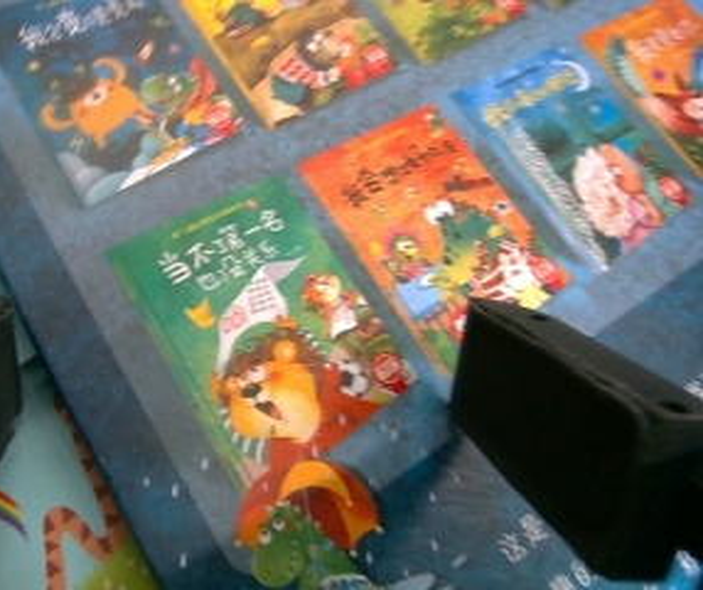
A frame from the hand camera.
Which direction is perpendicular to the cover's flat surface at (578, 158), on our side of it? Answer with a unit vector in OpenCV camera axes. [0.41, -0.32, -0.85]
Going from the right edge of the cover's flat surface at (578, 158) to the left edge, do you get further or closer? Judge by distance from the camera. closer
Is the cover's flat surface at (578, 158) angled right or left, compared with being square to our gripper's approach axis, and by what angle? right by 10°
